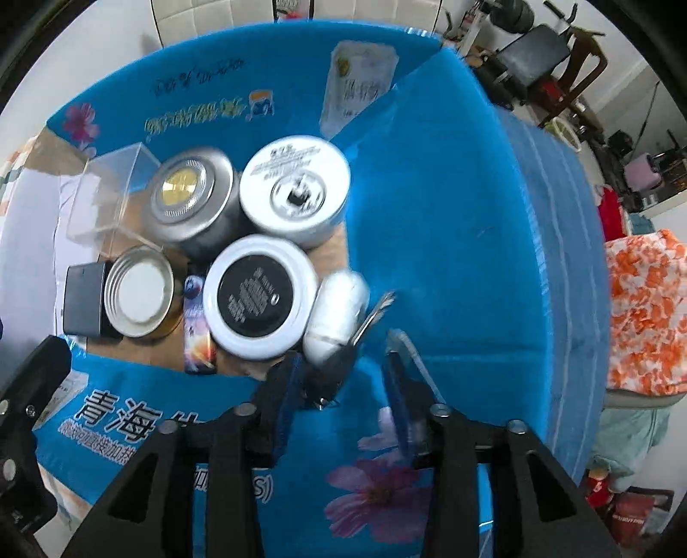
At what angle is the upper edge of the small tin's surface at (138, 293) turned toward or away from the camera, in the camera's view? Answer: 5° away from the camera.
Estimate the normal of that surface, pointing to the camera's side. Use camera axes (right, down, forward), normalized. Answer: x=0.16, y=-0.13, z=-0.98
